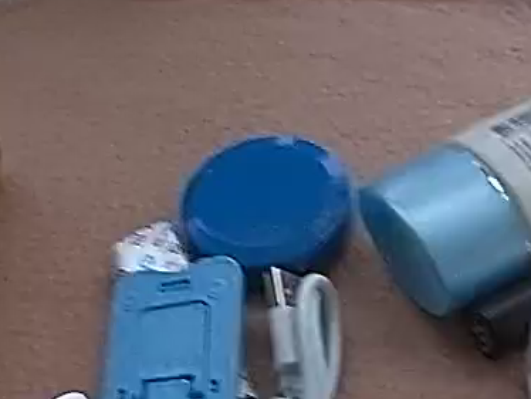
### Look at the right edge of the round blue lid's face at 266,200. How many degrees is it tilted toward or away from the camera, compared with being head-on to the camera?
toward the camera by 11 degrees

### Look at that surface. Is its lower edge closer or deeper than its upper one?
closer

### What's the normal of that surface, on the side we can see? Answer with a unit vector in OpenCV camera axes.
[-0.14, -0.65, -0.74]

